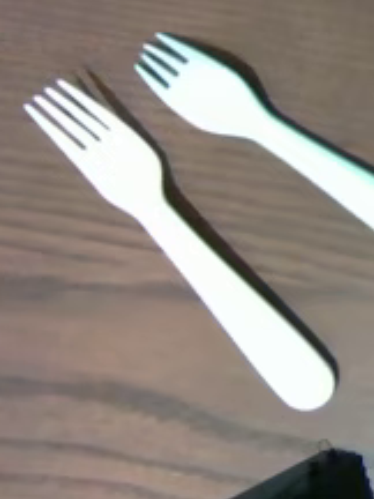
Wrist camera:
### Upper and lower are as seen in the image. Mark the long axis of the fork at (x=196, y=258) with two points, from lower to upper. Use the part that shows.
(x=322, y=405) and (x=48, y=86)

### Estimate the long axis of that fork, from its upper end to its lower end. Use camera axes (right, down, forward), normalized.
[0.55, 0.78, -0.31]

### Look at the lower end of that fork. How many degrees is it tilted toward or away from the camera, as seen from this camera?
18° toward the camera

